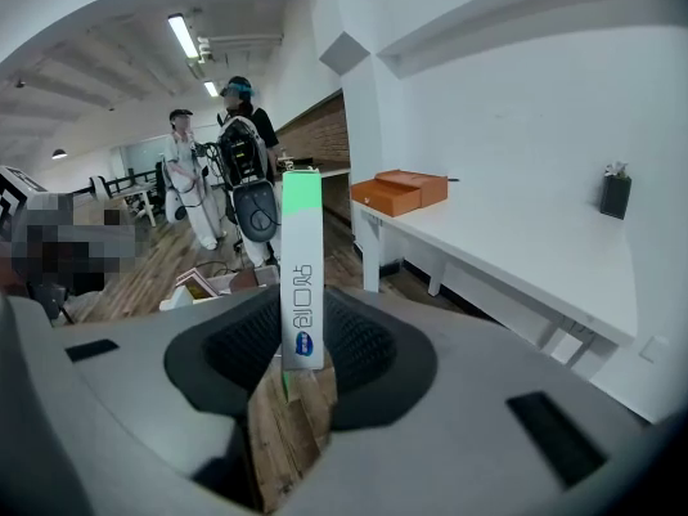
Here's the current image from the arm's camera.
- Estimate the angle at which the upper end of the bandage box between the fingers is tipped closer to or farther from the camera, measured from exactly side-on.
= 5 degrees closer to the camera
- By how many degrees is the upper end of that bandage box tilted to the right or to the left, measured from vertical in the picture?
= 0 degrees
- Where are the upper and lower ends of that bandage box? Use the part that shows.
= [303, 170] and [303, 370]
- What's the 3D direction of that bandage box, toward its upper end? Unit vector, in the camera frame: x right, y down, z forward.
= x=-0.03, y=-1.00, z=-0.03
